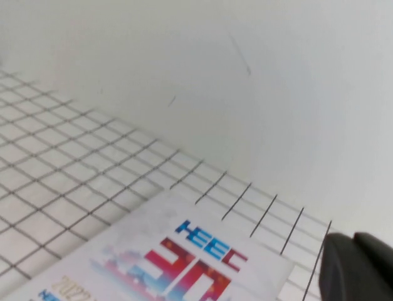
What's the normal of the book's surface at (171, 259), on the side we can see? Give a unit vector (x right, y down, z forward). (0.28, -0.81, -0.51)
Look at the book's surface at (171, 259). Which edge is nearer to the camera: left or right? the left edge
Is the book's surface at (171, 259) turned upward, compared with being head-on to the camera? yes
